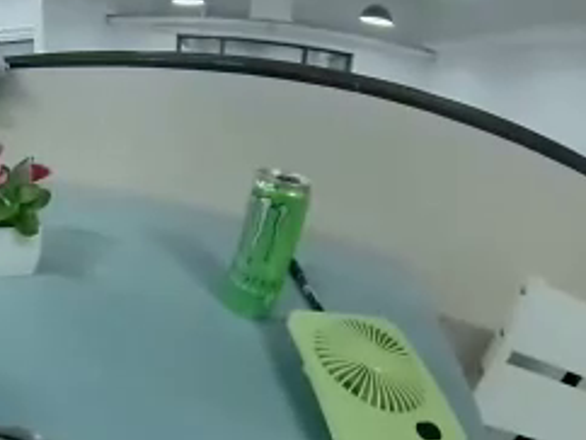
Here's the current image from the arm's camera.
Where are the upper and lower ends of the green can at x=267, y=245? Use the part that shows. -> x=286, y=172 and x=243, y=316
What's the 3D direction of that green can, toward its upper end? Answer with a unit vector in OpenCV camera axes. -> [0.27, -0.92, -0.29]
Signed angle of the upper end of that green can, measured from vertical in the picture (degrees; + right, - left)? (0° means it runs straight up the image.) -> 17
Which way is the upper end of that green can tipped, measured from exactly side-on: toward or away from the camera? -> Toward the camera.
